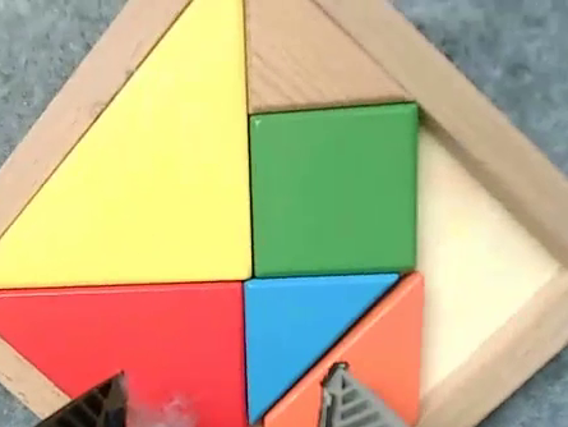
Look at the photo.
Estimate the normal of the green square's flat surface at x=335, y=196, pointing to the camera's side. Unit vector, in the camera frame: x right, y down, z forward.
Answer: (0.12, 0.02, -0.99)
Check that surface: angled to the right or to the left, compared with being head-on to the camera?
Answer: to the right
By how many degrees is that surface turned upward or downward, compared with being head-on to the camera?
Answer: 0 degrees
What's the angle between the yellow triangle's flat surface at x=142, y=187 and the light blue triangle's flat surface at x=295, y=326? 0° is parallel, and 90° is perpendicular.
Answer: 2 degrees
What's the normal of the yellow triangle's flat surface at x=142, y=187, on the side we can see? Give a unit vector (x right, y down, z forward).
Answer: (0.10, 0.02, -1.00)
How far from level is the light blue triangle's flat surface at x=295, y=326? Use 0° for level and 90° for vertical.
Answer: 1 degree
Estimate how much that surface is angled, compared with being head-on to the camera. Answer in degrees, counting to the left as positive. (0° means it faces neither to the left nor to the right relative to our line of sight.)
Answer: -8
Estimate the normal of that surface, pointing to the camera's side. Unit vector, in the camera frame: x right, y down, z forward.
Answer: (0.12, 0.03, -0.99)
